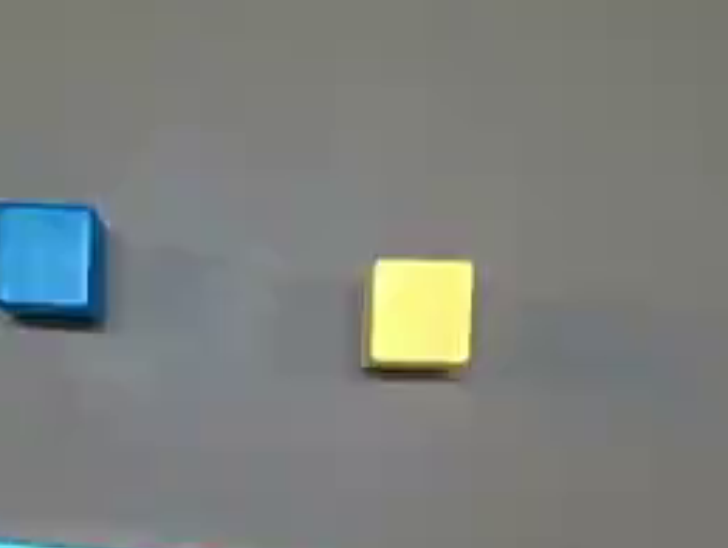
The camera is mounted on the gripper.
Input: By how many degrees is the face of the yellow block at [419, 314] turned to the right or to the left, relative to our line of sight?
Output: to the right by 6 degrees
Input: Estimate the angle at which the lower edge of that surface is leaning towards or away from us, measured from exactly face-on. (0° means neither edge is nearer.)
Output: towards us by 6 degrees
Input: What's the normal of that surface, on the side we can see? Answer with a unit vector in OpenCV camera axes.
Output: x=0.05, y=-0.14, z=-0.99
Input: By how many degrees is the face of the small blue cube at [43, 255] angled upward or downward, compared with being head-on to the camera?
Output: upward by 11 degrees
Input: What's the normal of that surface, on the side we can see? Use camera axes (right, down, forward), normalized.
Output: x=0.09, y=-0.17, z=-0.98
